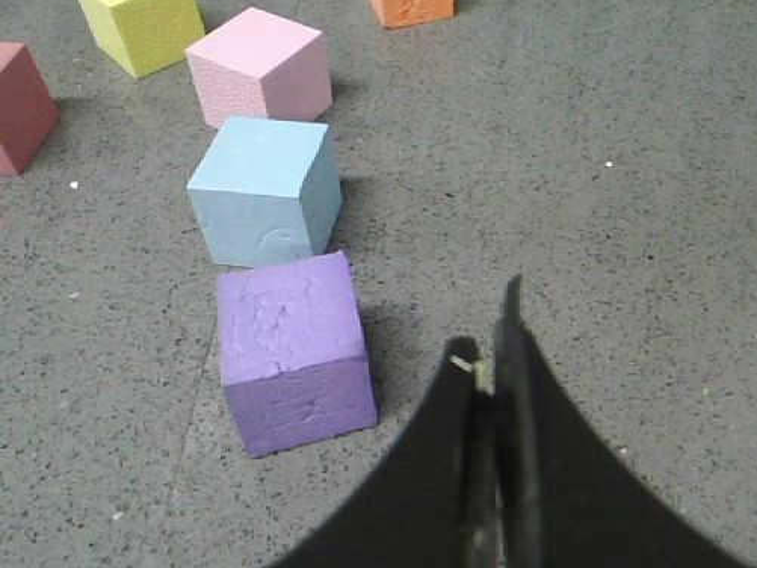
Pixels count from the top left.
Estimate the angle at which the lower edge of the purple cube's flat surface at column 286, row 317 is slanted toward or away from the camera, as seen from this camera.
Toward by 38°

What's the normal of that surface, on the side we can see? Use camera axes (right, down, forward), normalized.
(-0.08, -0.64, -0.77)

